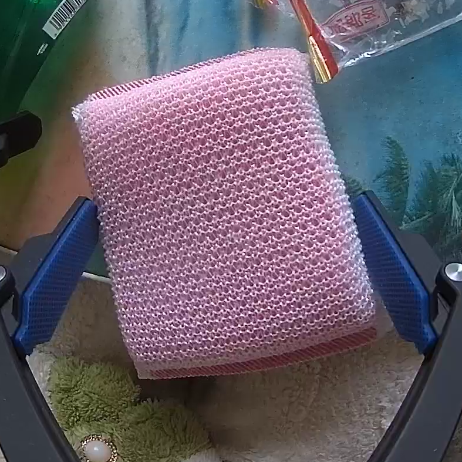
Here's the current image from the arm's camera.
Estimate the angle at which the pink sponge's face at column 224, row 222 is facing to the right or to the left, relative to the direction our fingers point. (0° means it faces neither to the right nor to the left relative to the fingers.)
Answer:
Left by 13°.
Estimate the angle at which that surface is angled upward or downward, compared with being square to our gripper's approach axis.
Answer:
Up by 37°.
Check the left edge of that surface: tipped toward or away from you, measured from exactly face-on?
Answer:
Away.
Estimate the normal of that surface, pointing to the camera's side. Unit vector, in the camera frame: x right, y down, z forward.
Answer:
x=-0.16, y=-0.04, z=-0.99
